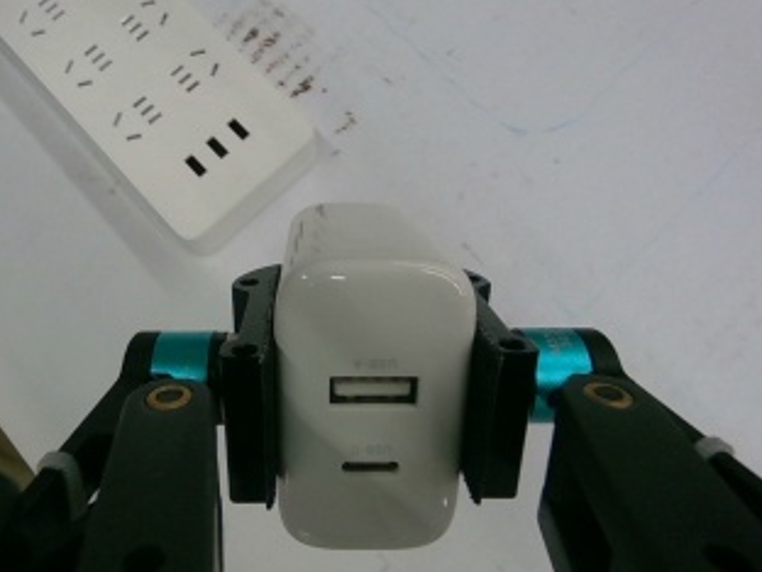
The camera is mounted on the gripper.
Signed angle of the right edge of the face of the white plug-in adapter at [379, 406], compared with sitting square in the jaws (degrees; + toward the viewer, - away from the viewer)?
0
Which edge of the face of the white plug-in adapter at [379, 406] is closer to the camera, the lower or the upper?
upper
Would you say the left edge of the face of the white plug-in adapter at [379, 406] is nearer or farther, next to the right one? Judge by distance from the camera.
nearer
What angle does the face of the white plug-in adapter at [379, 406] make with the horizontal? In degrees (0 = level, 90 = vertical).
27 degrees
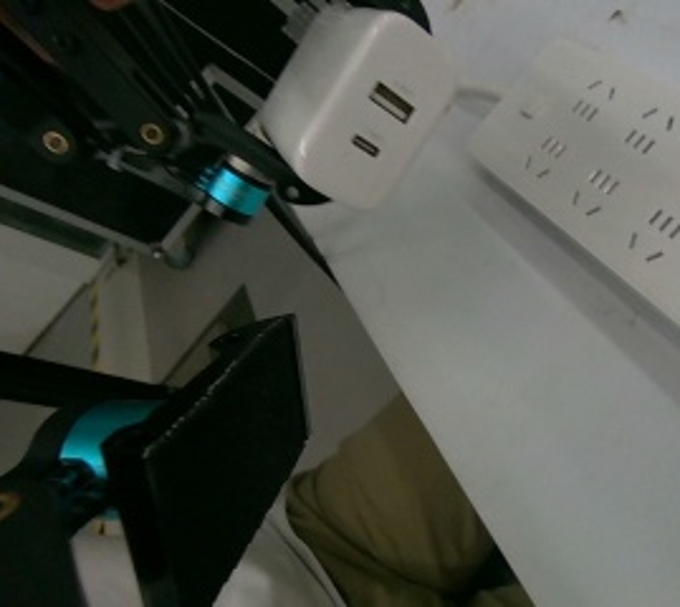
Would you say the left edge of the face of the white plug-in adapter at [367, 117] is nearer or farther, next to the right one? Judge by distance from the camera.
nearer
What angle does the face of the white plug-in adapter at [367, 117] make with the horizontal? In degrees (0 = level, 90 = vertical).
75 degrees
